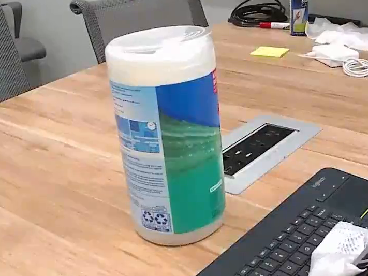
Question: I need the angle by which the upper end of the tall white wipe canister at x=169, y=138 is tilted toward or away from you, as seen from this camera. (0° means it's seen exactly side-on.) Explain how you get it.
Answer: Ends: upper x=158, y=27; lower x=181, y=244
Axis, lower to upper (right, down, forward): [-0.08, -0.92, -0.40]
Result: Toward me by 24 deg

